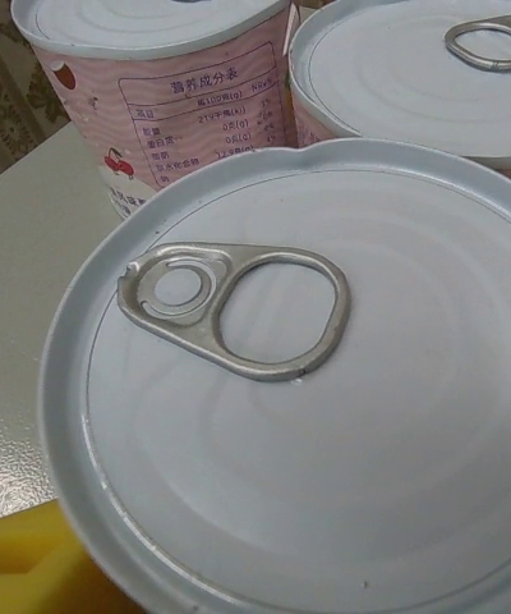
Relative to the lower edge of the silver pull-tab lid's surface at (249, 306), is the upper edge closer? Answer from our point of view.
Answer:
No
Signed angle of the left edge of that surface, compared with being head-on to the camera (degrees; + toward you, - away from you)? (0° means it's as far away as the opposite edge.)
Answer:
-12
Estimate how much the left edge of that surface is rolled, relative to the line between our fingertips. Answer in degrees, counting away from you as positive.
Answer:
1
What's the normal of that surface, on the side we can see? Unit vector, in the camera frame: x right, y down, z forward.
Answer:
(-0.16, -0.59, -0.79)
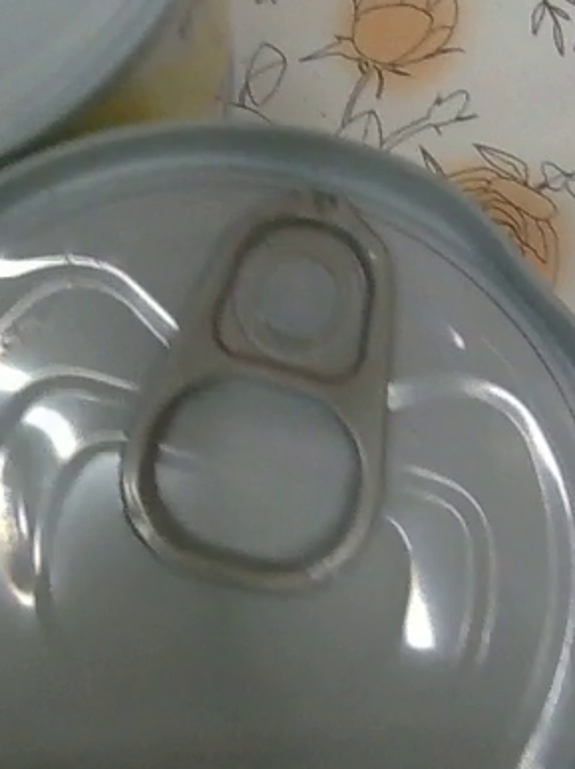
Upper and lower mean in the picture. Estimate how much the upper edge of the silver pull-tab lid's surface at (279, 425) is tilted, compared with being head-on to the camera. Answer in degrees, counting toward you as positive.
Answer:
-5
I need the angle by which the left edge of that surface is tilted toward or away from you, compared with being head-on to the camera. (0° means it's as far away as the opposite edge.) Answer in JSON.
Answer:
{"direction": "toward", "degrees": 5}
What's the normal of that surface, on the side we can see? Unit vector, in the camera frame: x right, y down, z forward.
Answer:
(0.09, -0.15, -0.98)
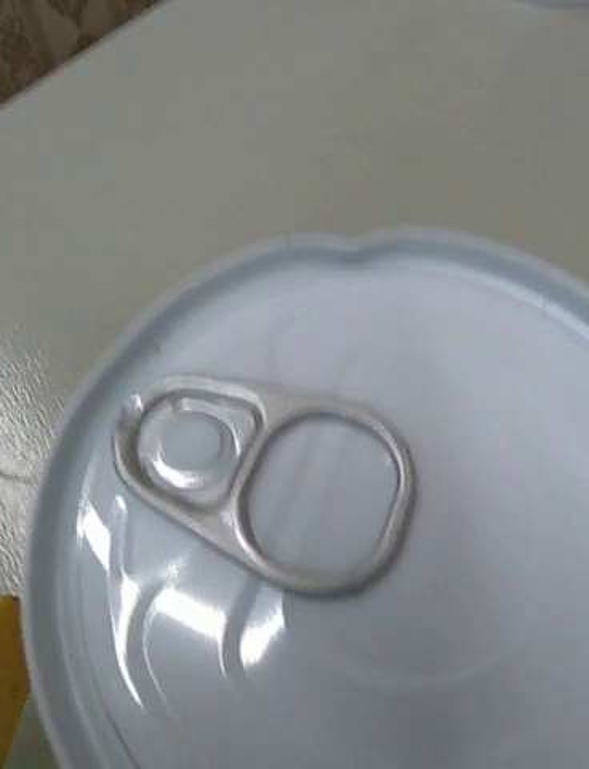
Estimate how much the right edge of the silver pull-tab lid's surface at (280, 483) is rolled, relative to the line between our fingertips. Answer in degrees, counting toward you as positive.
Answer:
3
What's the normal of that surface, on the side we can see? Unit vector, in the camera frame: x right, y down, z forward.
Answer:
(-0.10, -0.43, -0.90)
